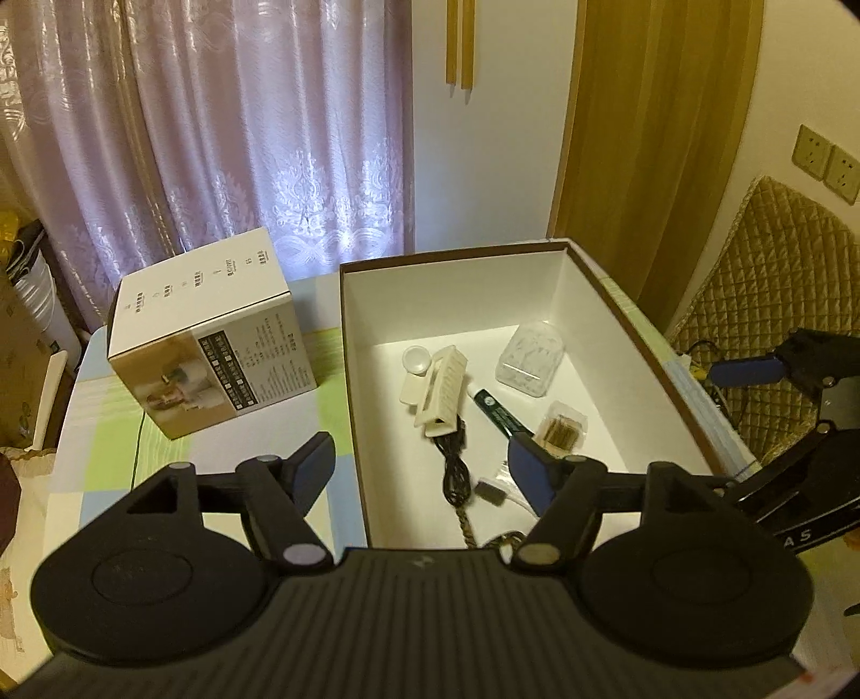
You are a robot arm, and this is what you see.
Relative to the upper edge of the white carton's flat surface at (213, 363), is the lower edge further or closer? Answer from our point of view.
Further.
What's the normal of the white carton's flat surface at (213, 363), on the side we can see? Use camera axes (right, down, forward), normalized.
[0.47, 0.66, -0.59]
